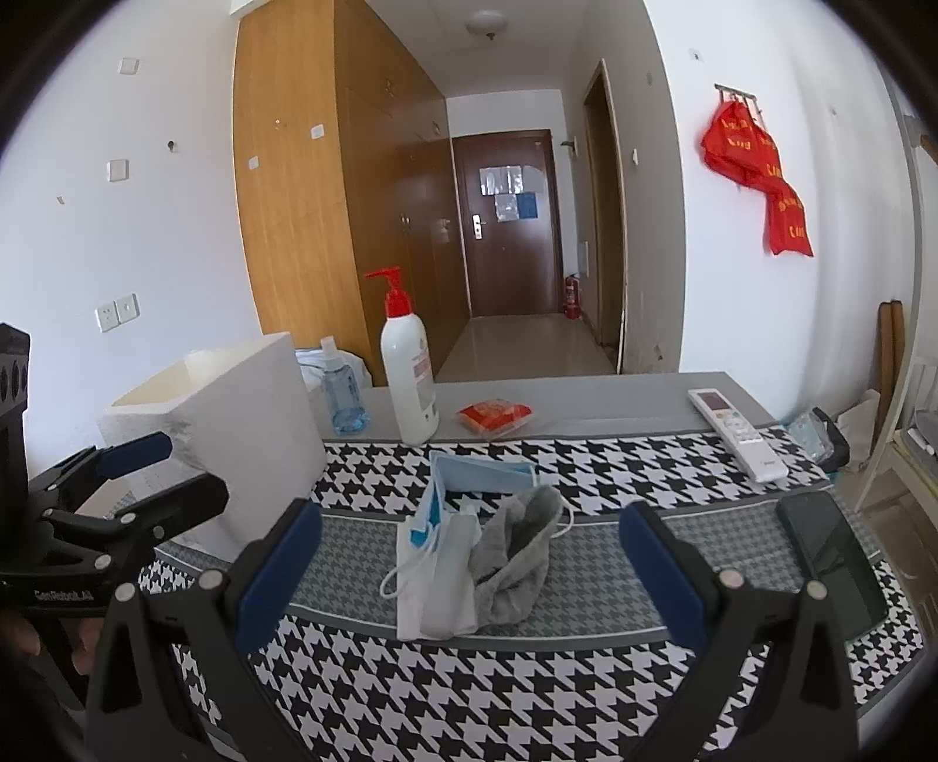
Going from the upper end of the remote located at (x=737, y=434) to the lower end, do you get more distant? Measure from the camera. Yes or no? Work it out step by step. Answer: Ends: lower (x=778, y=486); upper (x=693, y=385)
Axis, upper to lower (right, down, forward): x=-0.10, y=0.41, z=-0.91
Result: No.
